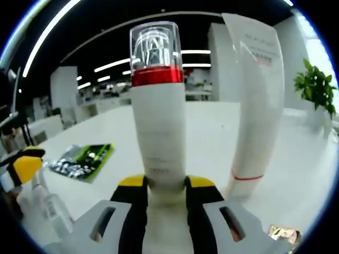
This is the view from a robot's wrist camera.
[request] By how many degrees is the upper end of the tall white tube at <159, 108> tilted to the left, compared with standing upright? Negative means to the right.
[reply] 0
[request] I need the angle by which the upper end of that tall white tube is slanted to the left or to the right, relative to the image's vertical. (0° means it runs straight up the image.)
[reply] 5° to the left
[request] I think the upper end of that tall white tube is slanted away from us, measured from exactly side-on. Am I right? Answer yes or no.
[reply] no
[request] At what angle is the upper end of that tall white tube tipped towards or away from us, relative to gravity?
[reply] 3° away from us
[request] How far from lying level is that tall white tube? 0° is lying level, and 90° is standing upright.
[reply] 87°
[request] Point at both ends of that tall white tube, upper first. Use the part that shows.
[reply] <154, 22> and <168, 195>
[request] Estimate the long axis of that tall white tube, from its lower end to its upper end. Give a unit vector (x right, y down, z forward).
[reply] (-0.06, -0.96, -0.28)
